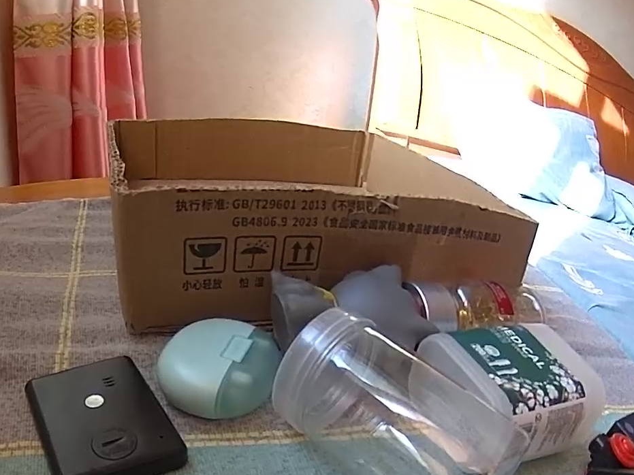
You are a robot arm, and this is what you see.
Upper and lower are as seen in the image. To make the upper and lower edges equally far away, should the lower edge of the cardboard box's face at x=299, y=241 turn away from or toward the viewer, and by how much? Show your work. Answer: Normal (right, down, forward): x=0.38, y=0.39, z=-0.84
Result: turn it 25° toward the viewer
